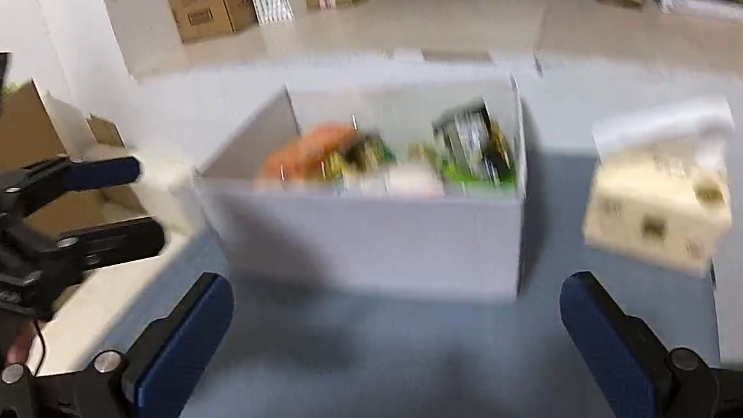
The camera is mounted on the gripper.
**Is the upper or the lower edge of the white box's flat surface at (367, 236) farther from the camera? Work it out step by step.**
Normal (right, down, forward): (-0.27, 0.67, -0.69)
Result: The lower edge

